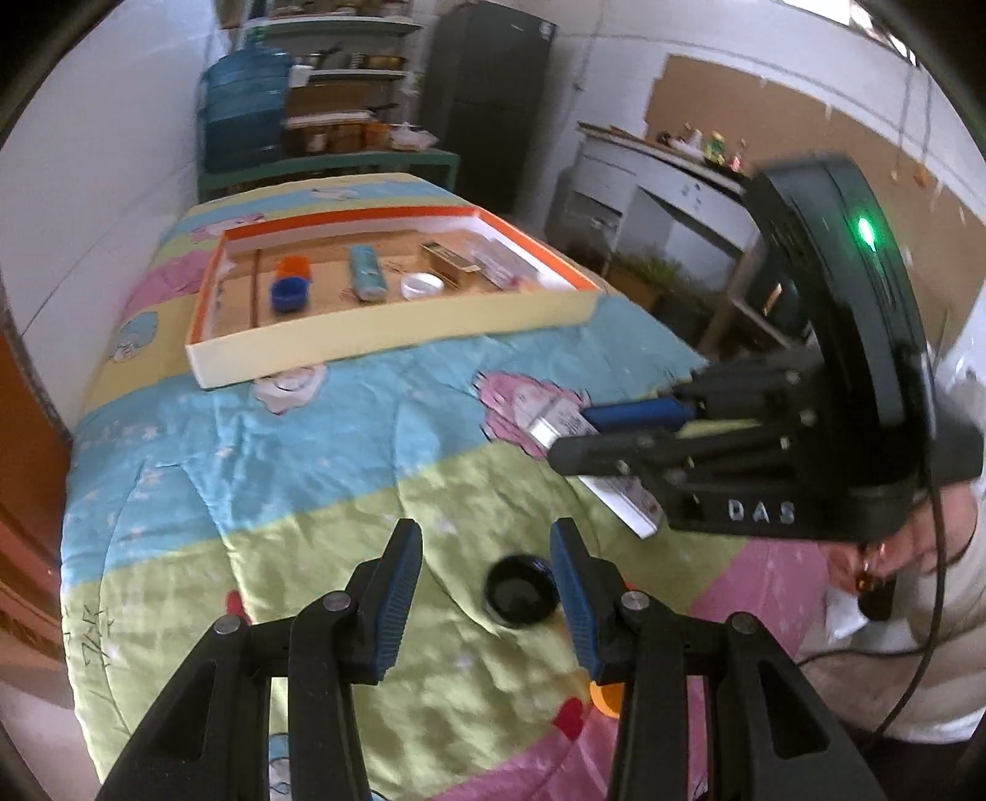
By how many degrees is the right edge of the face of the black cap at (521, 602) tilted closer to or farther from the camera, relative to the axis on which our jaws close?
farther from the camera by 9°
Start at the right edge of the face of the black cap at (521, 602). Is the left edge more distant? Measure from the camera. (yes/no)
no
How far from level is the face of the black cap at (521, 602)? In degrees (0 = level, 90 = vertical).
1°
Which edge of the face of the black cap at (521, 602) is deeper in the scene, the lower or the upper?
the upper edge
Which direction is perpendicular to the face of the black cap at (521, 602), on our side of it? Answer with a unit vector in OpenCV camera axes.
x=0.17, y=-0.72, z=-0.67
